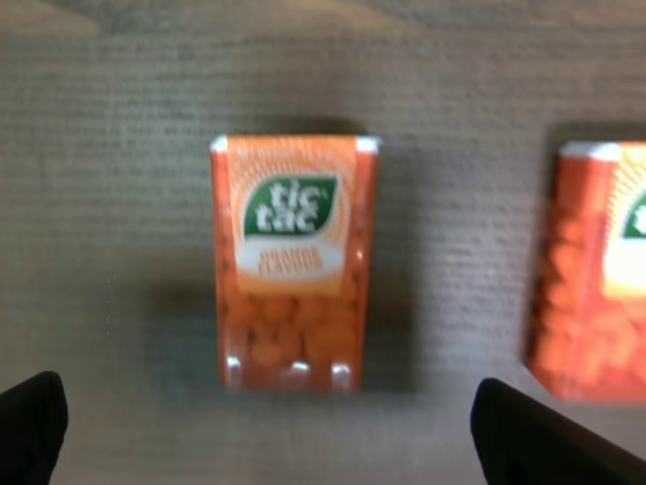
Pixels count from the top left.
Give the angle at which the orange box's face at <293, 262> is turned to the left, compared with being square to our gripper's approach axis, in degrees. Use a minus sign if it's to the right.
0
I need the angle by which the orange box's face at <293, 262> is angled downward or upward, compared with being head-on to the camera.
20° down
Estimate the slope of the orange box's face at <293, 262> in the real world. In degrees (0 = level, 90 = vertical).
4°
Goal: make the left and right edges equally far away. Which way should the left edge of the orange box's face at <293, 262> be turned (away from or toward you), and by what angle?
turn it 1° away from me
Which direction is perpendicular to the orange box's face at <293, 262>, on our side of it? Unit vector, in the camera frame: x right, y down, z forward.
x=0.08, y=0.29, z=-0.95
